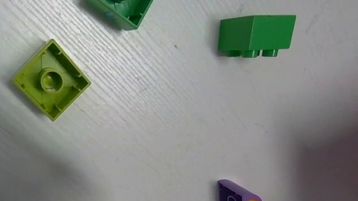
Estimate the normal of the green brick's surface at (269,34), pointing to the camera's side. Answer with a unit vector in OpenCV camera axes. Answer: [0.48, 0.15, -0.86]
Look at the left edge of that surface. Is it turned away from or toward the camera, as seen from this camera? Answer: Toward
